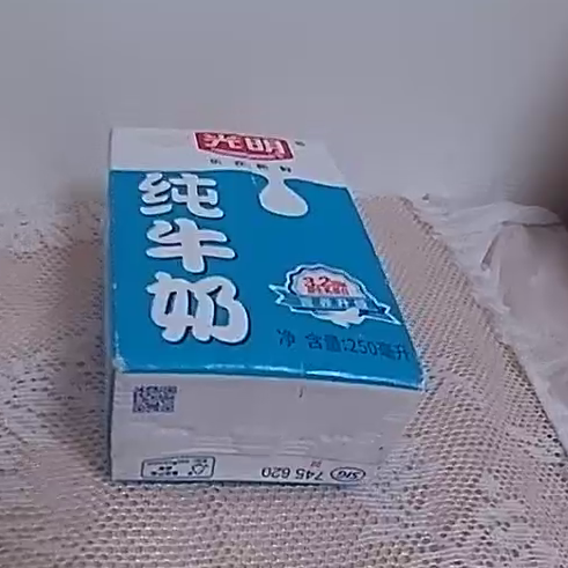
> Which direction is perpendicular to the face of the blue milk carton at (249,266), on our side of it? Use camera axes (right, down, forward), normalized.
[0.23, -0.76, -0.61]
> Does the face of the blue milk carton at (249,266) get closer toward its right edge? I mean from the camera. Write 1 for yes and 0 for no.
0
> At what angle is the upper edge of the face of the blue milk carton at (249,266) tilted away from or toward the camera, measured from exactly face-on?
Away by 52 degrees
